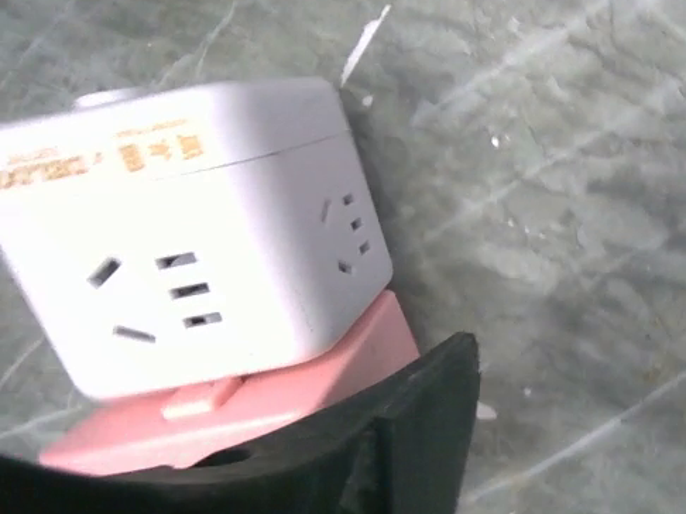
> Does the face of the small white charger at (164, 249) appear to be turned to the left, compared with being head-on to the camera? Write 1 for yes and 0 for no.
1
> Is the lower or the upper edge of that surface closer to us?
Upper
